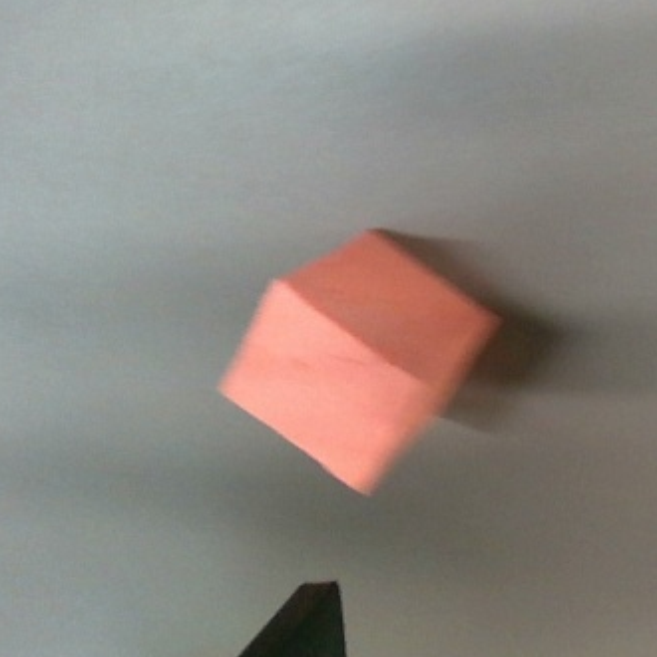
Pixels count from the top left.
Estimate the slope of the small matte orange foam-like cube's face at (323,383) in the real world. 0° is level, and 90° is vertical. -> 3°.
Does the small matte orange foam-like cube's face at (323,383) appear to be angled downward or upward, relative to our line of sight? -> Downward.
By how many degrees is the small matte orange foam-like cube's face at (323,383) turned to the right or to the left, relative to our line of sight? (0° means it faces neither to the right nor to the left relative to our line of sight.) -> To the left by 39°.
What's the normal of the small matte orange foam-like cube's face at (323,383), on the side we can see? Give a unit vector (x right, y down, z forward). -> x=-0.58, y=0.33, z=-0.75
